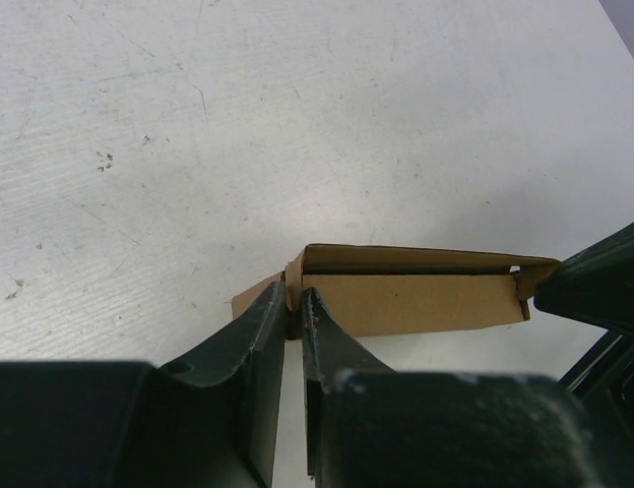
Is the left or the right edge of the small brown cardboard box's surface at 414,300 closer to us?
Left
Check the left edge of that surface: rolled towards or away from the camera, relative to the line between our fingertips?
Towards
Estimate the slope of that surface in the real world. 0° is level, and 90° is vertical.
10 degrees
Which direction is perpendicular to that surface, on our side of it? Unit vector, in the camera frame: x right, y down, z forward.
[0.43, -0.12, -0.90]
